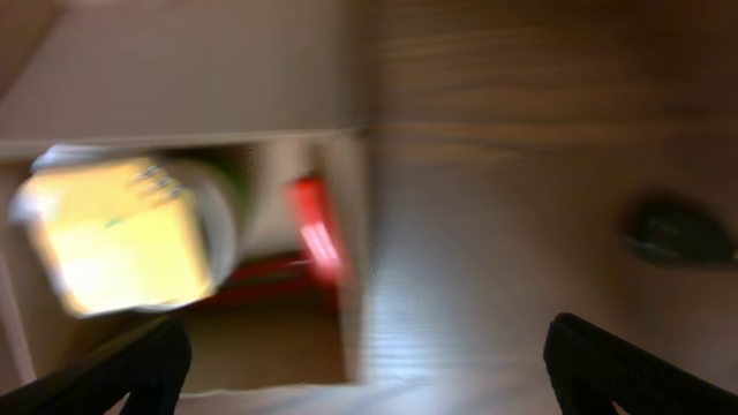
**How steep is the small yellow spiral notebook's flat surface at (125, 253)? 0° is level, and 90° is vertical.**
4°

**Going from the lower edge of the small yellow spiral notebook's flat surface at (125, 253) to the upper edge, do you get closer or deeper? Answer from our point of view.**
Closer

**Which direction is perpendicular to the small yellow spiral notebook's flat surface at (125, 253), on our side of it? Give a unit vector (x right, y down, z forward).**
[0.00, 0.15, -0.99]

